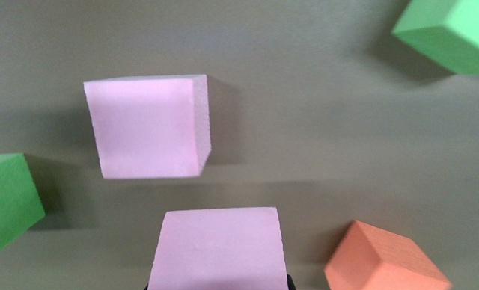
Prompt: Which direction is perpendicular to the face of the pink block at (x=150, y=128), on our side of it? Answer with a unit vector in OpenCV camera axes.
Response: [-0.03, 0.27, -0.96]

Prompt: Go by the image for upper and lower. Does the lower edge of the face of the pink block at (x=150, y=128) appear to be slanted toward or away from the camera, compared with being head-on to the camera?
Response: Away from the camera

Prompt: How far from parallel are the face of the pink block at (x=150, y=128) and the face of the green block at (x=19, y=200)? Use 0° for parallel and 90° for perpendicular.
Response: 87 deg

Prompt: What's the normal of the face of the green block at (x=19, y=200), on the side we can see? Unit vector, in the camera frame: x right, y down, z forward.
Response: [1.00, -0.06, 0.01]

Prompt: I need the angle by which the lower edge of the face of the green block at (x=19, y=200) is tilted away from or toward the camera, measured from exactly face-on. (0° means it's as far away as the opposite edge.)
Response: Toward the camera by 4 deg

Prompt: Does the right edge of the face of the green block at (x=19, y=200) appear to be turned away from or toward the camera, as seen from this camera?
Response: Away from the camera

